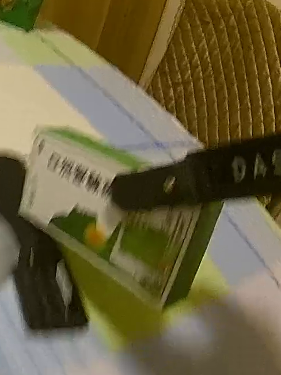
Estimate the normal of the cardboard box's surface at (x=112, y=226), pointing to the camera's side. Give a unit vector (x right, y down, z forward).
x=-0.45, y=0.08, z=-0.89
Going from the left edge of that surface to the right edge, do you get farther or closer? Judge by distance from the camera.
Closer
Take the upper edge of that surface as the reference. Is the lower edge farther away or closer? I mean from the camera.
Farther away
